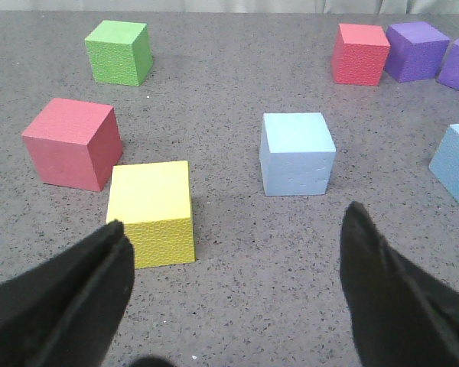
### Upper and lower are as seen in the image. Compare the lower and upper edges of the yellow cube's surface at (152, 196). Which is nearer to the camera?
Lower.

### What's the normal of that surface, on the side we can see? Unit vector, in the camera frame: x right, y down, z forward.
x=0.01, y=-0.68, z=-0.73

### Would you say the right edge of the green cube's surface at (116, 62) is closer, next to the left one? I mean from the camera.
Yes.

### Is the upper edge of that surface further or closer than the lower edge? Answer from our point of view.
Closer.

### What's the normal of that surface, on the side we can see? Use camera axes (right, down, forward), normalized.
x=-0.14, y=0.72, z=-0.68

